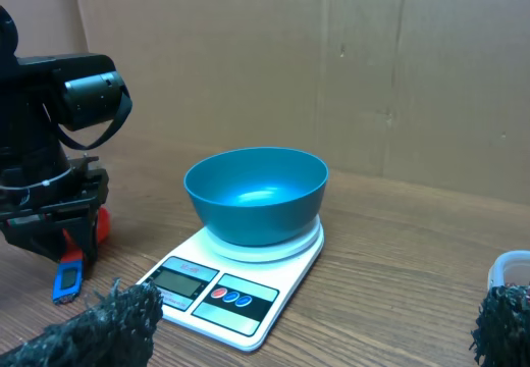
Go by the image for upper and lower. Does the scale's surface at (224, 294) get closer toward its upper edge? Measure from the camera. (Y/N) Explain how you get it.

Normal (right, down, forward): [-0.11, -0.86, -0.51]
Result: N

